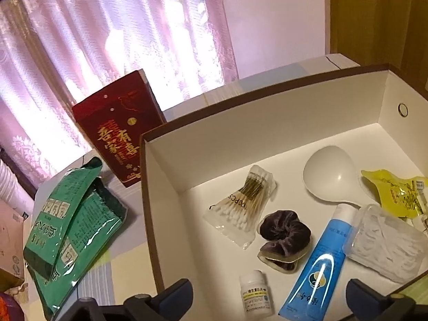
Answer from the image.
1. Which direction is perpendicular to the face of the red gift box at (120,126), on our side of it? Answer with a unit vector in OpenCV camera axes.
x=0.28, y=0.62, z=-0.73
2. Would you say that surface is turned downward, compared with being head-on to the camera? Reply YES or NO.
YES
